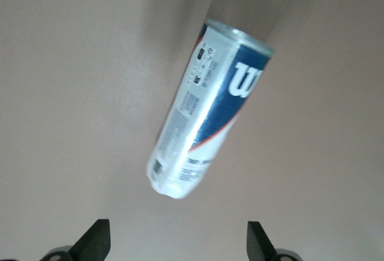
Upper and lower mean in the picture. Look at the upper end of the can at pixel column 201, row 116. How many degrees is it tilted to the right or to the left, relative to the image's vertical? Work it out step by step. Ends: upper column 242, row 31; lower column 163, row 195
Result: To the right by 26°.
